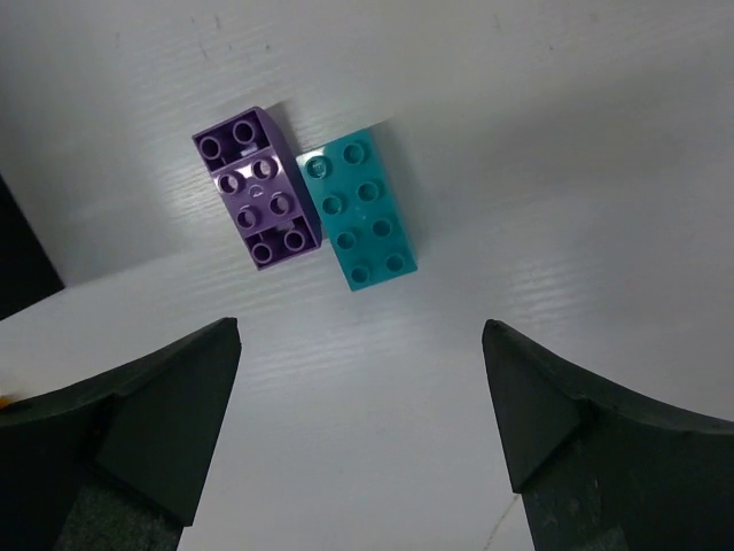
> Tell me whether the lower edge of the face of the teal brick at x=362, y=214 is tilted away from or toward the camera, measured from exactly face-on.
away
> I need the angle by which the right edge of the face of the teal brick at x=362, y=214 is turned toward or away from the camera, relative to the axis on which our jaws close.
3° toward
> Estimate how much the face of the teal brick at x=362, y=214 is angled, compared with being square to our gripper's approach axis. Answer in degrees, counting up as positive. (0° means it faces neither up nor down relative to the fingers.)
30
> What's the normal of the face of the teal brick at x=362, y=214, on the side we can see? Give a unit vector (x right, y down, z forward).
x=-0.08, y=0.34, z=-0.94
